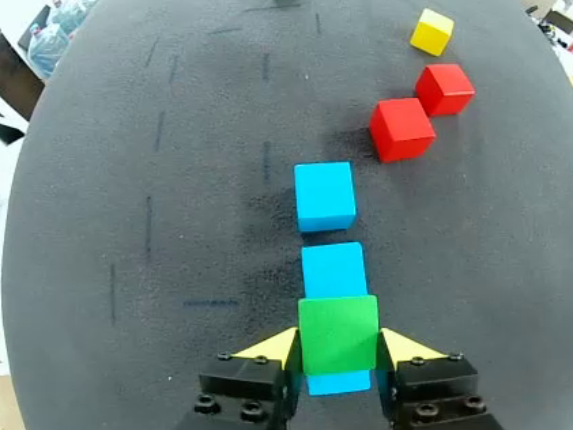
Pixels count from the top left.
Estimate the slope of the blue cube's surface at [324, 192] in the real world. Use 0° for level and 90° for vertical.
0 degrees

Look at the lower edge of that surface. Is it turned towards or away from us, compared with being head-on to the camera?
towards us

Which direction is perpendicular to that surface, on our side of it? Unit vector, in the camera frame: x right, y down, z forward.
x=-0.07, y=-0.27, z=-0.96

